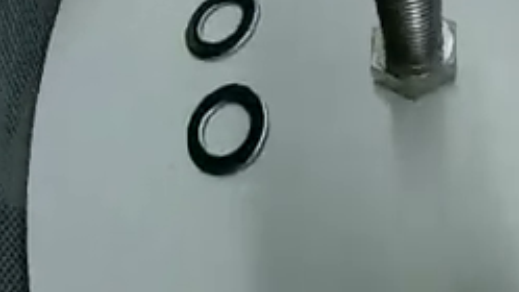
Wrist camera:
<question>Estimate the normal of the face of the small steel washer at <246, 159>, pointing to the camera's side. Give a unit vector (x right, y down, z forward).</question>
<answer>(-0.43, -0.33, -0.84)</answer>
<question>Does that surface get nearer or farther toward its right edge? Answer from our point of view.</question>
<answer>Nearer</answer>
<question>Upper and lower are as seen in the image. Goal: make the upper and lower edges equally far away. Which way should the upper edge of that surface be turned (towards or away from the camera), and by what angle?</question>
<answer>Turn it 20 deg towards the camera</answer>
